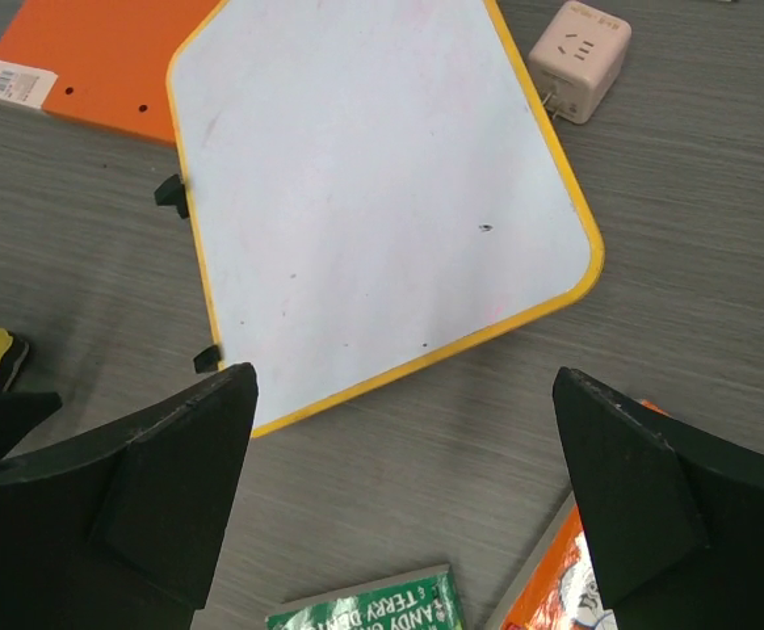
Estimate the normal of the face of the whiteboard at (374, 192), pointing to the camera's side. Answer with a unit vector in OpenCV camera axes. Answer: x=-0.60, y=-0.06, z=-0.79
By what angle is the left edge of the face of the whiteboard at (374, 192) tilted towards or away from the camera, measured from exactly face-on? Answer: away by 39 deg
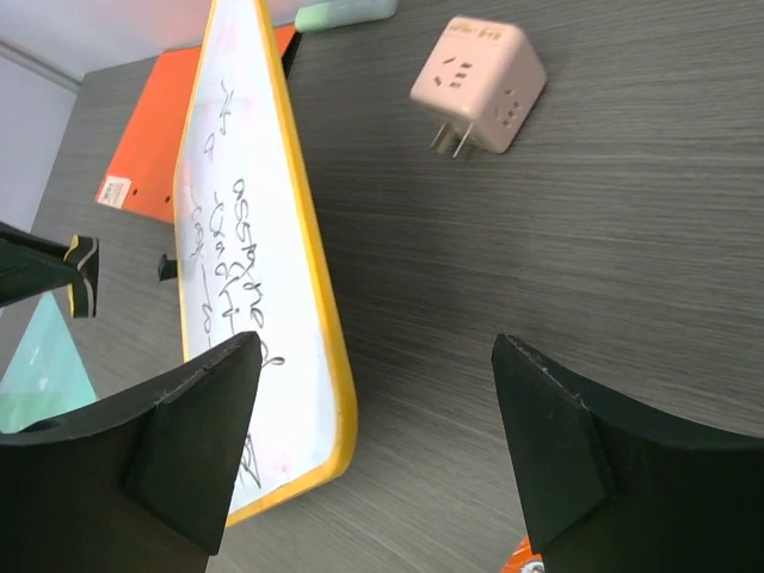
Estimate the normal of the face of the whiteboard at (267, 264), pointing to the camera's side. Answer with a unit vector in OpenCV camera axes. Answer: x=-0.85, y=-0.02, z=-0.53
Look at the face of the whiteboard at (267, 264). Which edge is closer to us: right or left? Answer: right
